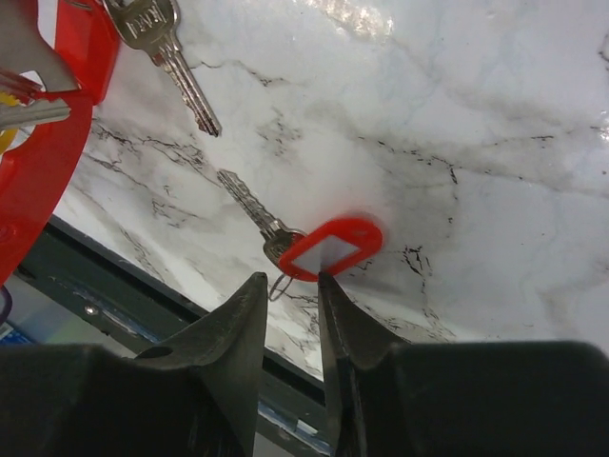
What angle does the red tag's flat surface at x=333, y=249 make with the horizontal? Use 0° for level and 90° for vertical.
2 degrees
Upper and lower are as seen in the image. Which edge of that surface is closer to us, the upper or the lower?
the upper edge
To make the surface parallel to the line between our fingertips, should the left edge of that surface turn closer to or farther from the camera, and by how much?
turn it 24 degrees closer to the camera
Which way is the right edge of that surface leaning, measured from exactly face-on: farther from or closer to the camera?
closer to the camera
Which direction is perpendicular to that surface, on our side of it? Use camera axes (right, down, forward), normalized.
(-0.40, 0.63, -0.66)
